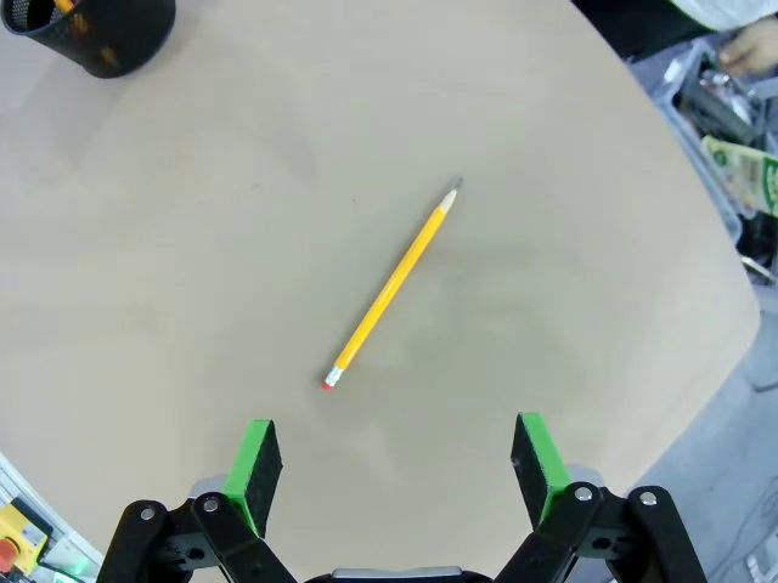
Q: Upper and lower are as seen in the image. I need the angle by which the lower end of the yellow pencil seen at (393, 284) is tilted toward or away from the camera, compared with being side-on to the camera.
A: away from the camera by 3 deg
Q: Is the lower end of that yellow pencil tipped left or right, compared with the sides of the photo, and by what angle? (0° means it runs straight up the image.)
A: left by 33 deg
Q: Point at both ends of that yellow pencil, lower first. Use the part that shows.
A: (324, 389) and (462, 179)
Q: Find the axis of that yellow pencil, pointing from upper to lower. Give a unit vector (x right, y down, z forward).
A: (-0.55, 0.83, 0.07)
